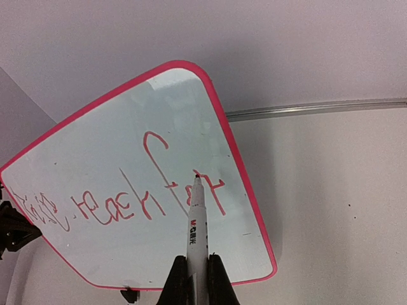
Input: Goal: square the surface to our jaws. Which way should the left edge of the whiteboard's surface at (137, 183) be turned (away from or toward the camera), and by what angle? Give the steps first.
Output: Normal (right, down, forward): x=-0.13, y=0.46, z=-0.88
Line between the fingertips: x=1.00, y=-0.01, z=0.02
Result: turn it 9° toward the camera
